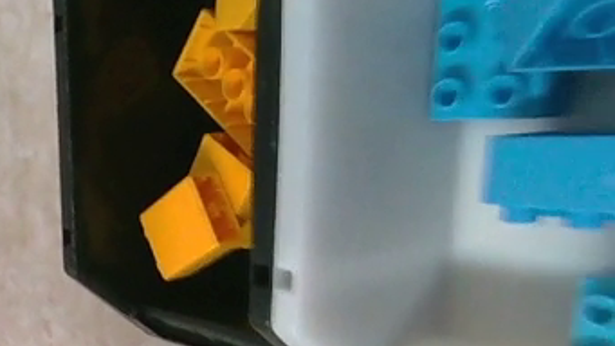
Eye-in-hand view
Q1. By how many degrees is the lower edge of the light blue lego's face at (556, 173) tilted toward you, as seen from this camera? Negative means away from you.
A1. -7

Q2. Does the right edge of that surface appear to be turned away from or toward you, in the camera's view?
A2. toward

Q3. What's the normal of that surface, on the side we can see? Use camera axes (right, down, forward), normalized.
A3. (-0.66, 0.11, -0.74)

